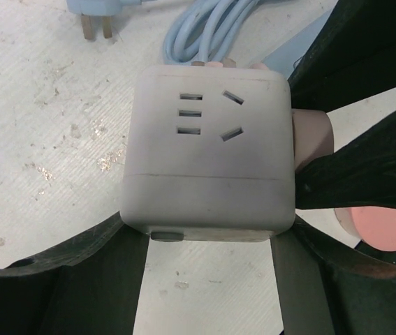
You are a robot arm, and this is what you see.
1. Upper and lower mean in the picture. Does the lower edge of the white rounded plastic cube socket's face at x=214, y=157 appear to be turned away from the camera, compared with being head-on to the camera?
nope
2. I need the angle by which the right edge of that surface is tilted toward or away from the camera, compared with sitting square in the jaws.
4 degrees away
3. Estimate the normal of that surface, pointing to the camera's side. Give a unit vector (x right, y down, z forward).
[-0.02, -0.29, -0.96]
